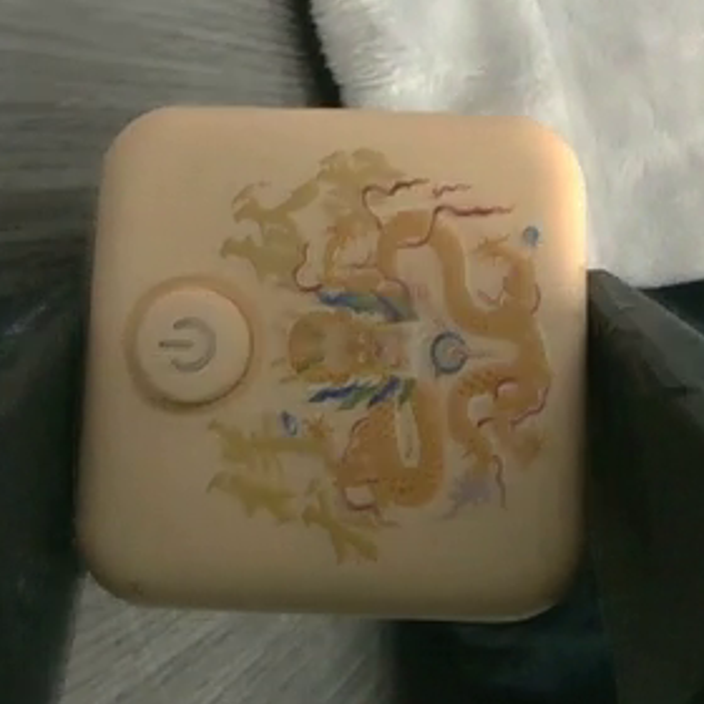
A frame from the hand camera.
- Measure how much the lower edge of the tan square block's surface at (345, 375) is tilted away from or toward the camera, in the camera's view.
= 2 degrees toward the camera.
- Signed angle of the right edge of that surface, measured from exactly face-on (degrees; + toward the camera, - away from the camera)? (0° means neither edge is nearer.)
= -1
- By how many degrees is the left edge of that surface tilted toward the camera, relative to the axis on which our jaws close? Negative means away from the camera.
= 2
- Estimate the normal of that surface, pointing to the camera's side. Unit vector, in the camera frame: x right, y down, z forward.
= x=0.03, y=-0.06, z=-1.00
